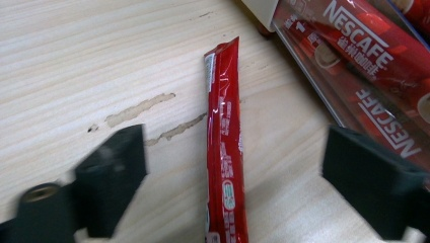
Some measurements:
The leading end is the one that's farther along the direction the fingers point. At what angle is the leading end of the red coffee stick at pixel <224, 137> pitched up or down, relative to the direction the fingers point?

Up by 49°.

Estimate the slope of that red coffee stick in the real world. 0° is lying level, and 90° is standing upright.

1°.

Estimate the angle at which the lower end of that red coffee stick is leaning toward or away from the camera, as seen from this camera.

Toward by 23°.

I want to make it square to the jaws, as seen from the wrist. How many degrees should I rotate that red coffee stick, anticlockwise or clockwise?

Turn it clockwise by 1°.

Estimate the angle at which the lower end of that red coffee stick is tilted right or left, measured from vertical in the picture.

Right by 2°.

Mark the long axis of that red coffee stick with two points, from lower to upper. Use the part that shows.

<227, 242> and <220, 38>

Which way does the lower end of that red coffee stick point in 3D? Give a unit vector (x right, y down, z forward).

(0.01, 0.92, -0.40)

